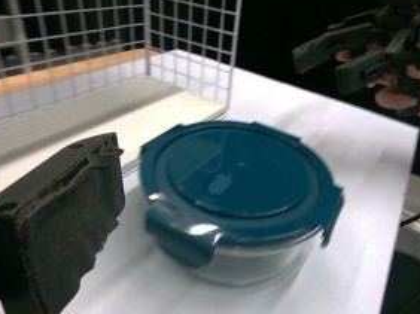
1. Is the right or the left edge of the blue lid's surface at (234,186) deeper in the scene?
The right edge
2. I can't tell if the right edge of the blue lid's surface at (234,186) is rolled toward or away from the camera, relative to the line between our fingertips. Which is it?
Away
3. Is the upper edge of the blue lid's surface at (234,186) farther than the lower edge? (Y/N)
Y
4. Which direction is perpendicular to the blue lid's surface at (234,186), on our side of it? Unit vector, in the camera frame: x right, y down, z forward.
(0.08, -0.81, -0.58)
